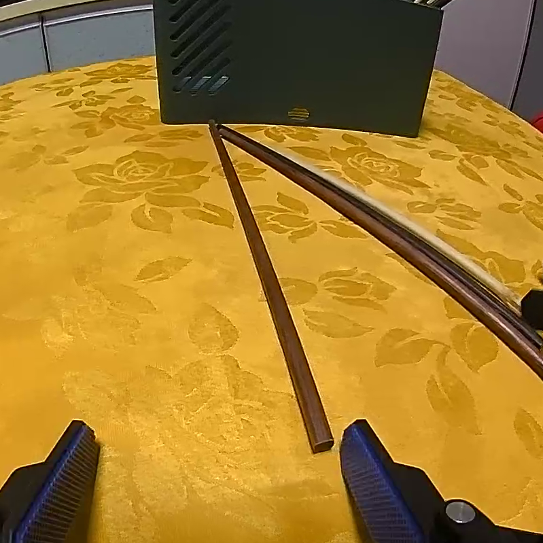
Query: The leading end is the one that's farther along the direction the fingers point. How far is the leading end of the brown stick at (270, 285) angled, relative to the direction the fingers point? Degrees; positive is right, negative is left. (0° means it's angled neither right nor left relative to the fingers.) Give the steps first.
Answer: Ends: upper (210, 122); lower (324, 451)
Axis, lower to upper (right, down, forward): [-0.24, -0.65, 0.72]
Fingers: [-0.14, -0.15, 0.98]
Result: -9
